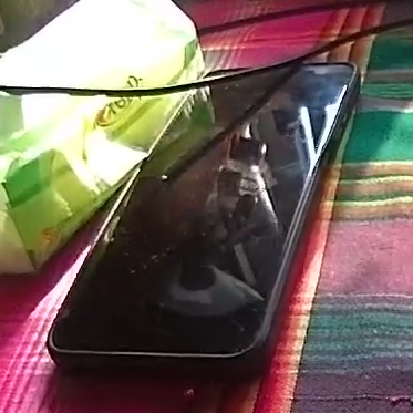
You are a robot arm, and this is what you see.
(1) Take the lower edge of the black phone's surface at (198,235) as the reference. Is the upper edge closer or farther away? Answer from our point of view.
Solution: Farther away
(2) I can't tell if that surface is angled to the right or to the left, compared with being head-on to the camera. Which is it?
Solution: Left
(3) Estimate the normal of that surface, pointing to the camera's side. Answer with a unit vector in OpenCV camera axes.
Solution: (-0.27, -0.78, -0.57)
